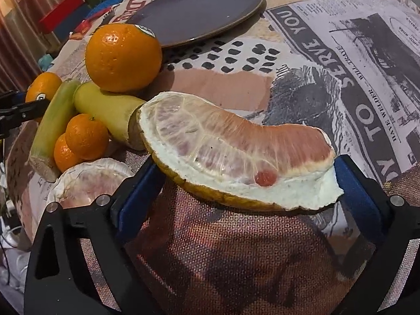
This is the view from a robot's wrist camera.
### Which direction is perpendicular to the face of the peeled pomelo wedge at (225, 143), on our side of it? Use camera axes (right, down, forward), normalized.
x=0.03, y=-0.46, z=-0.89

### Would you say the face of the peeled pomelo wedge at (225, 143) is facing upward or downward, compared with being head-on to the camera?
up

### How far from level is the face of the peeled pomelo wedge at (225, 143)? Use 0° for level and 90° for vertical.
17°

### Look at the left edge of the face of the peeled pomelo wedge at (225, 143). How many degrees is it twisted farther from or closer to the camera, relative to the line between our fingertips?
closer by 10°

